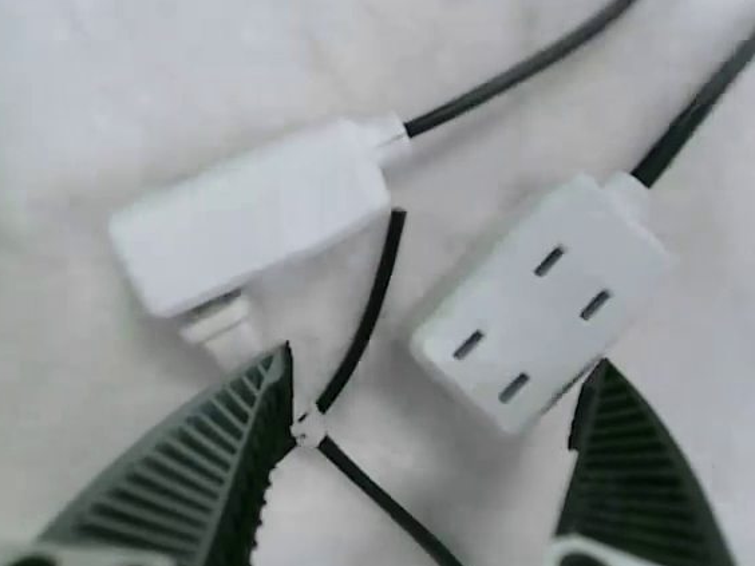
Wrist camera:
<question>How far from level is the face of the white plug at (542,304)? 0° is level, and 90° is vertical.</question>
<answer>5 degrees</answer>
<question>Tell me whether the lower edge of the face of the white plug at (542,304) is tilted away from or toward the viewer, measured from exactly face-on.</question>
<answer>away</answer>
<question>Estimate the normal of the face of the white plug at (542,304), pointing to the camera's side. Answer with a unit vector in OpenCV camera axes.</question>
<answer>x=0.02, y=0.15, z=-0.99</answer>
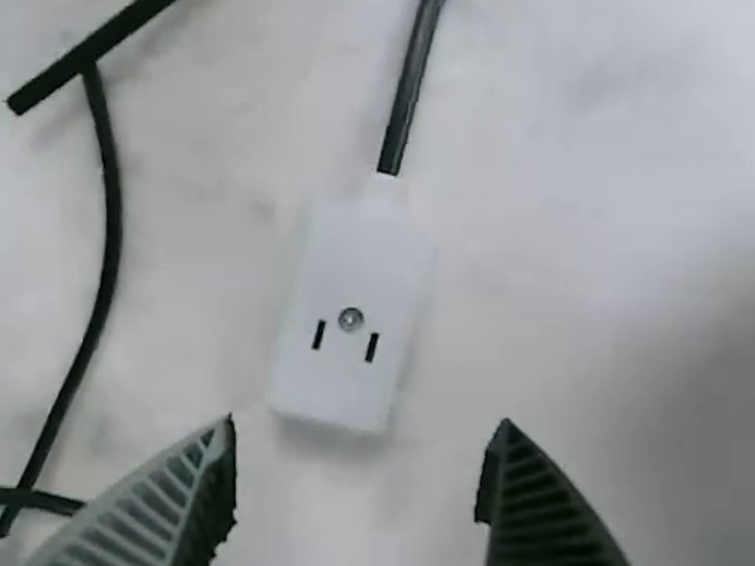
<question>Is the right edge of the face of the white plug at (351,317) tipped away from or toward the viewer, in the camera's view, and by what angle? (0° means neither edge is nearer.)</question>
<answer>away by 1 degree</answer>
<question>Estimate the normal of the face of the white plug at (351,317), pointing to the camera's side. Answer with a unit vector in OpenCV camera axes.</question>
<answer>x=0.05, y=0.17, z=-0.99</answer>
